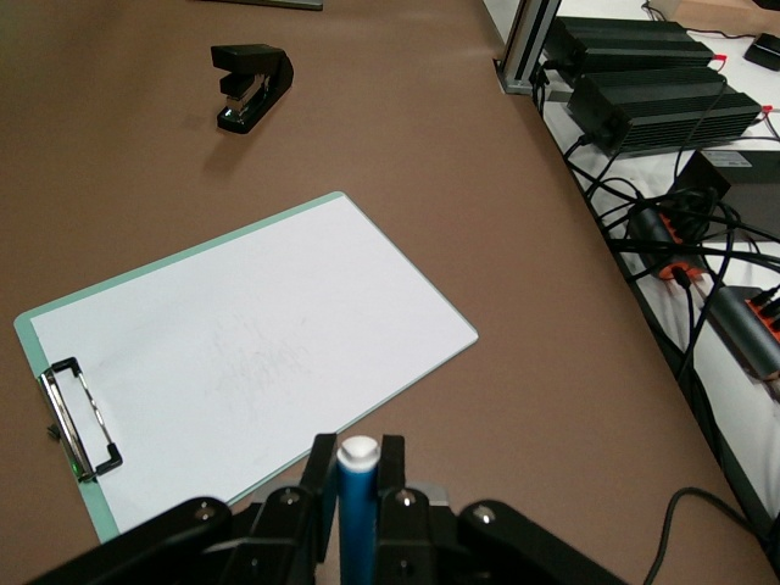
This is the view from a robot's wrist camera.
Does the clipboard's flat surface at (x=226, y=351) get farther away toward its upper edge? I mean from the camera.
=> Yes.
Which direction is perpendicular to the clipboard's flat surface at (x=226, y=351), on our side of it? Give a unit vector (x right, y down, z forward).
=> (0.14, -0.61, -0.78)
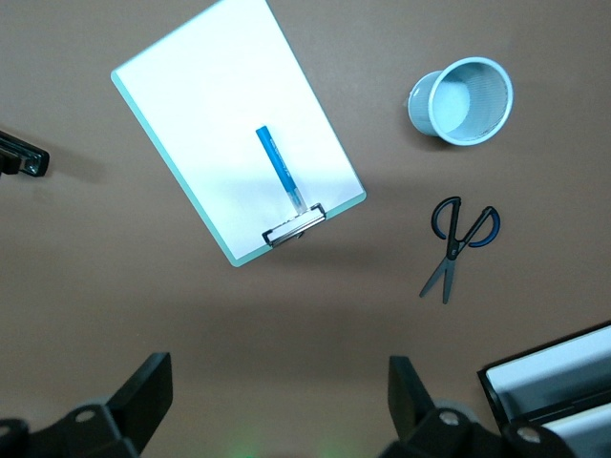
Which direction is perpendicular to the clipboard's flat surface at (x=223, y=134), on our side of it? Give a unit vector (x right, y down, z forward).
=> (-0.02, 0.27, -0.96)
